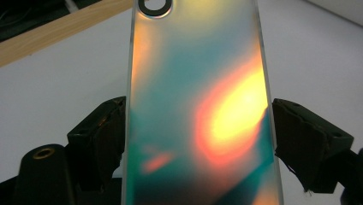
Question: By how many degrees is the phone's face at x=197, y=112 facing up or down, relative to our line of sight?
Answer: up by 8 deg

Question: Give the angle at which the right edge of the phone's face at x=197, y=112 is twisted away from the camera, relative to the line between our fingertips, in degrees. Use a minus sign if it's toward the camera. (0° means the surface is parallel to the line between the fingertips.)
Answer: -3

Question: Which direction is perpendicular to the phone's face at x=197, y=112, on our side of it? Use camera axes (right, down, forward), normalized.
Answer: (-0.05, -0.20, -0.98)

